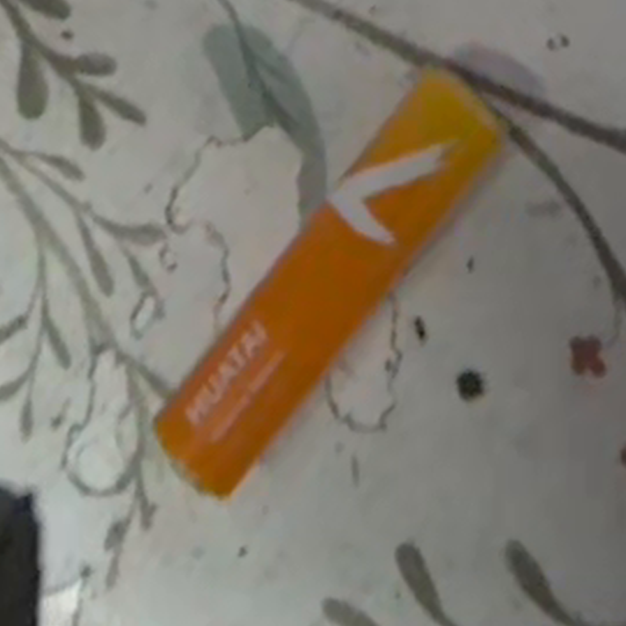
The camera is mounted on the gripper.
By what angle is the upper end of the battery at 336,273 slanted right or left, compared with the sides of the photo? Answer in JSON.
{"direction": "right", "degrees": 38}
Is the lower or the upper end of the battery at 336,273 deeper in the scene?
Lower
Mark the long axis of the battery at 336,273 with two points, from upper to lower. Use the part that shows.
477,91 and 183,471
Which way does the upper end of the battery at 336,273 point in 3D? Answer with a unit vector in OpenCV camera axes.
(0.65, -0.74, -0.17)
